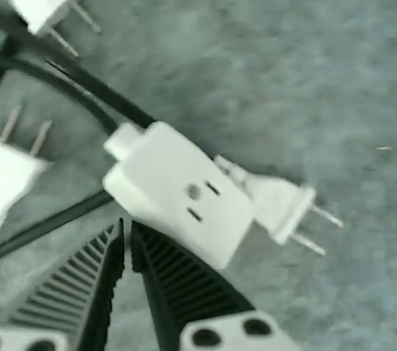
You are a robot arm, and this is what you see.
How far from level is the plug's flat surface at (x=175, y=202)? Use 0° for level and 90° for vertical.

30°.

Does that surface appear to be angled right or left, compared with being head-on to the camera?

Right.

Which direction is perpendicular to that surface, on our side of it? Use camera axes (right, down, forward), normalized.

(0.48, -0.19, -0.86)

